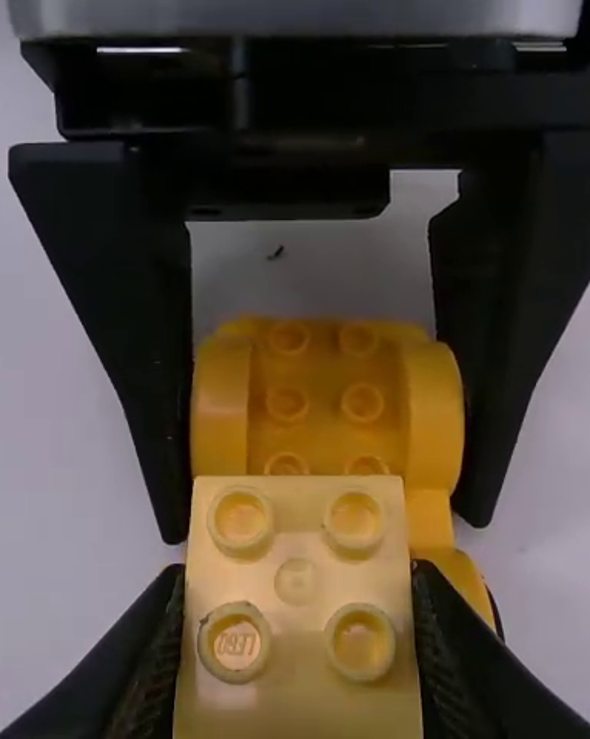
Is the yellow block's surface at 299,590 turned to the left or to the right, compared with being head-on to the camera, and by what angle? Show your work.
Normal (right, down, forward): x=-0.01, y=-0.51, z=-0.86
Result: 0 degrees
